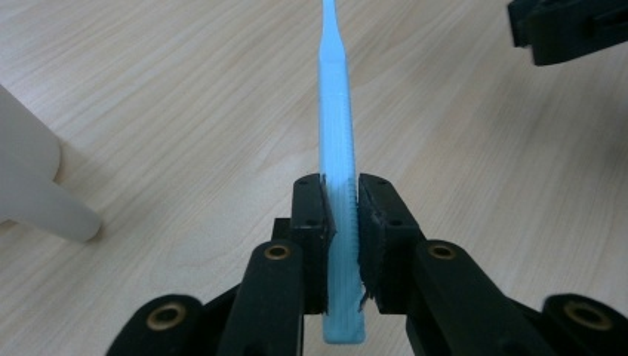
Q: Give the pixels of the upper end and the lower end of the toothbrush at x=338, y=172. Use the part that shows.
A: x=328, y=0 and x=347, y=343
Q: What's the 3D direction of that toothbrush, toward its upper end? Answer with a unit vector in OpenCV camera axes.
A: [-0.03, -0.95, 0.32]
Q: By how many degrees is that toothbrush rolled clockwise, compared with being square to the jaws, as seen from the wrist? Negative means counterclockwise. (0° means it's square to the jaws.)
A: -2
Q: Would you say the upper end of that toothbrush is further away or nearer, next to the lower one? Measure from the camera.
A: Further away
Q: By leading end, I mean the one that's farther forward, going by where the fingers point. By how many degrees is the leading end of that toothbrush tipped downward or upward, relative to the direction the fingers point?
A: 53° upward
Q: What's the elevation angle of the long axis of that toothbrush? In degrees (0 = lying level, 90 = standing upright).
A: 7°
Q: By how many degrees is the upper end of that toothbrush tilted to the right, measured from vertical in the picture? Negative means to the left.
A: -3
